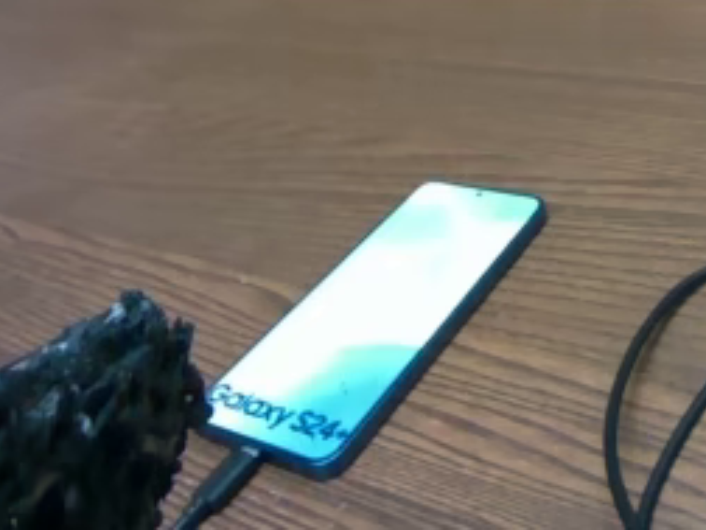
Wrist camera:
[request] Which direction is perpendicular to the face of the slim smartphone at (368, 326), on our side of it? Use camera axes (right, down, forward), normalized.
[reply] x=-0.30, y=-0.77, z=-0.56
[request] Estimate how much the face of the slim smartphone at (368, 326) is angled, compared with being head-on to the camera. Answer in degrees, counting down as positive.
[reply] -50
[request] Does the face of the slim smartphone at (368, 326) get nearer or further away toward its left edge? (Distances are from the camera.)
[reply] Further away.
